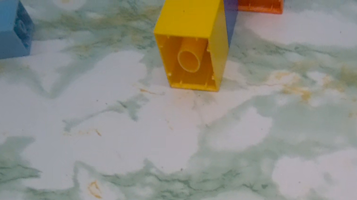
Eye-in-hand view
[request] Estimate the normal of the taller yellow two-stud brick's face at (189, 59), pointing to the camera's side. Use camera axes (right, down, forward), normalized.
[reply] [-0.27, 0.62, -0.74]
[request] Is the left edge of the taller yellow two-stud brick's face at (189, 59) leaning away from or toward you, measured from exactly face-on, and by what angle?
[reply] Away by 18°.
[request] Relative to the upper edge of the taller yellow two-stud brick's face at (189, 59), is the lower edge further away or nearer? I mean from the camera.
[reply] Further away.
